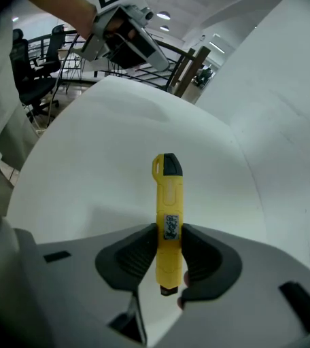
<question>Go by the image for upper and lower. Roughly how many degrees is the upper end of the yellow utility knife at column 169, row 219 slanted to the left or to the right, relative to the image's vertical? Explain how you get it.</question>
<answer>Ends: upper column 169, row 153; lower column 169, row 295
Result: 0°</answer>
